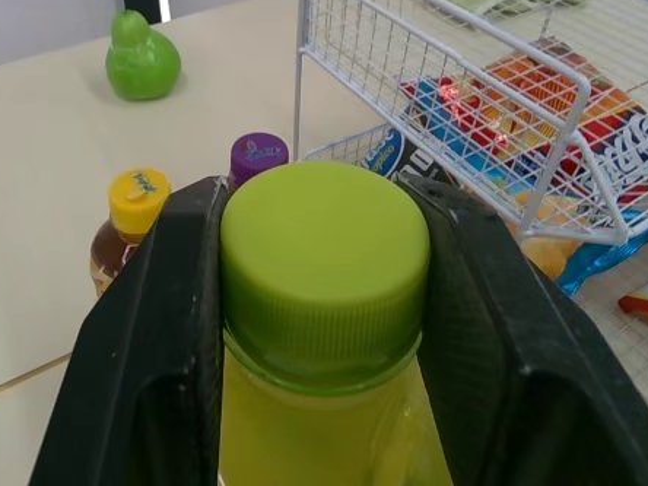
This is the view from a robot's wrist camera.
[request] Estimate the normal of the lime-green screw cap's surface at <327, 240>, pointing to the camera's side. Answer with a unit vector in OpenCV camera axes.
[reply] (0.06, -0.70, -0.72)
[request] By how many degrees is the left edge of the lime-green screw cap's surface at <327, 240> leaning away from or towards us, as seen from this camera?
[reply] 5° towards us
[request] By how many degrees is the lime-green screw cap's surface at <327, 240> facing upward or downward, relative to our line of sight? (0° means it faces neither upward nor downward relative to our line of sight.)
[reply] 44° upward
